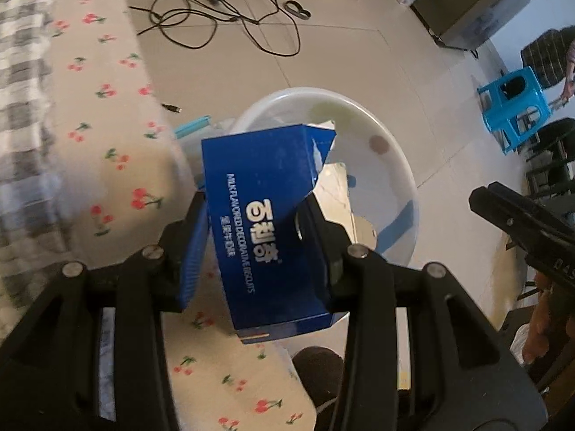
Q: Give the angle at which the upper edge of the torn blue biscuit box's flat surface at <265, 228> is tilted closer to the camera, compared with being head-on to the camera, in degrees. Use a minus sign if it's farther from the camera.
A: 4
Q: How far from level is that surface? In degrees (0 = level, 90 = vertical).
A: 23 deg
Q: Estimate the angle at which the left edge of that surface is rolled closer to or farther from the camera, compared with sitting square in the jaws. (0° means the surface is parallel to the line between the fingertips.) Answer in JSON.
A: {"direction": "farther", "degrees": 1}
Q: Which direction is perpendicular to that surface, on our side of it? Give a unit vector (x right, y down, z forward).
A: (0.12, 0.02, -0.99)
